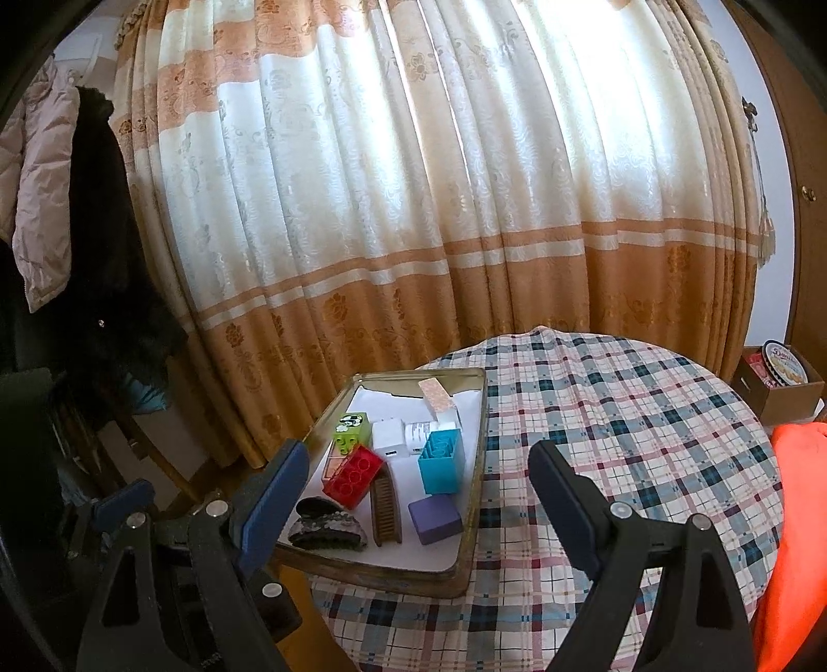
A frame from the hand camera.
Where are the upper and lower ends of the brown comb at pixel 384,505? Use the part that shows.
381,464 and 387,545
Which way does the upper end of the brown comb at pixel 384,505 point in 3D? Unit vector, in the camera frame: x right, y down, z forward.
[-0.12, -0.37, 0.92]
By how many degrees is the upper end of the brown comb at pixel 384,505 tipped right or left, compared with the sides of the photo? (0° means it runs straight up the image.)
4° left.
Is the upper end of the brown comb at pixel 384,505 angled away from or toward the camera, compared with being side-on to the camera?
Away.
